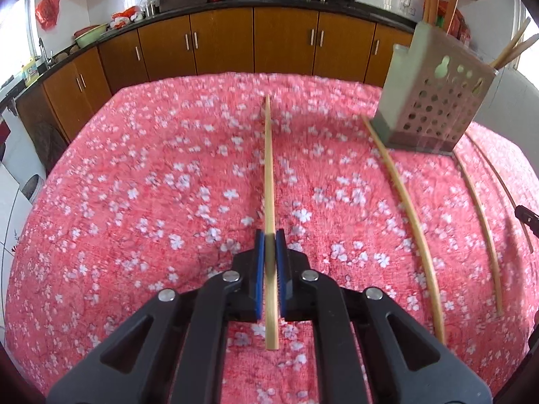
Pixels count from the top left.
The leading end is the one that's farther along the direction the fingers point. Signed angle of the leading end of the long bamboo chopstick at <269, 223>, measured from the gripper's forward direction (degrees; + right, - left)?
-1
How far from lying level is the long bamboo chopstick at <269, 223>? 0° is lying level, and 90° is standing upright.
0 deg
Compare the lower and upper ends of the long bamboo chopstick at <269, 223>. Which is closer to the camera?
lower
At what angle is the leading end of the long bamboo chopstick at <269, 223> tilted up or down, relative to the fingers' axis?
36 deg up
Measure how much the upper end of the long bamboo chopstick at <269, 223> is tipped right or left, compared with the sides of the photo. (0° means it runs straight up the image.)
1 deg left
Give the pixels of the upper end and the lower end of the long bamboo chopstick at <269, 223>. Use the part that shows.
<267, 95> and <272, 349>
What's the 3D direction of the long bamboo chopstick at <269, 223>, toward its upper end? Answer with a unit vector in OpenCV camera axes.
[-0.02, -0.82, 0.57]
